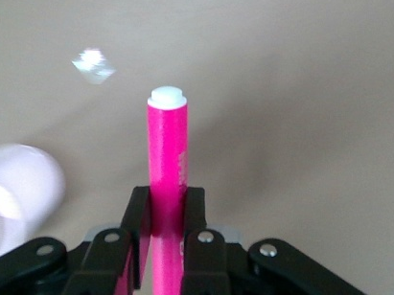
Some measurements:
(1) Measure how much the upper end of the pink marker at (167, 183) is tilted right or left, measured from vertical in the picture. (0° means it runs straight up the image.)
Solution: 0 degrees
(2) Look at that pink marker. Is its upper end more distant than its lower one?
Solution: no
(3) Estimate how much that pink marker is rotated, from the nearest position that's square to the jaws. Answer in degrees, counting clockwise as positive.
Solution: 2
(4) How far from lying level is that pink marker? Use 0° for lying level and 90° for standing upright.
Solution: 5 degrees
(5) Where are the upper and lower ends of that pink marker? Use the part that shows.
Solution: (167, 86) and (167, 294)
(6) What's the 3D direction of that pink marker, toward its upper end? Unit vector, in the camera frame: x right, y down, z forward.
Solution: x=0.02, y=-0.93, z=-0.37
